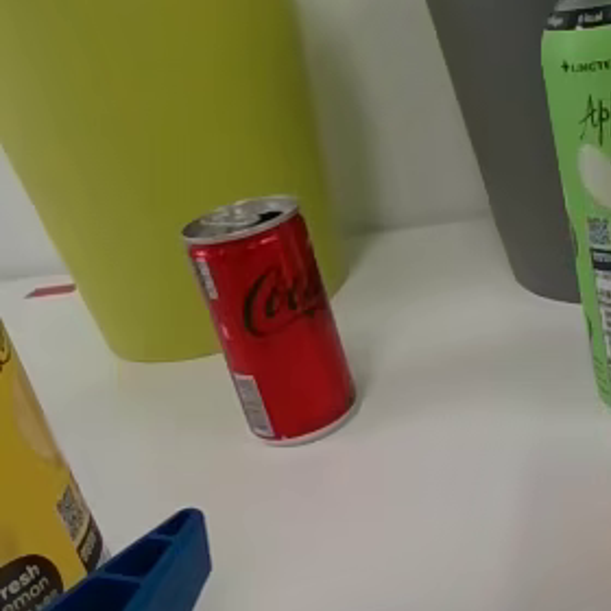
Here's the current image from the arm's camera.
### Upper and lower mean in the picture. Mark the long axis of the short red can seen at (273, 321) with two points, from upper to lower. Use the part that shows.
(236, 202) and (311, 438)

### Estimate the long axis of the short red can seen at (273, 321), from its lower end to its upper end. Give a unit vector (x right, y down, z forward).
x=-0.26, y=-0.90, z=-0.36

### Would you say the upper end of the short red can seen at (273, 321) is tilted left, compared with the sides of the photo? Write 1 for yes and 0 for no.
1

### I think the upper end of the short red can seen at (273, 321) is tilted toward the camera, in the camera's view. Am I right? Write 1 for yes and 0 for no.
1

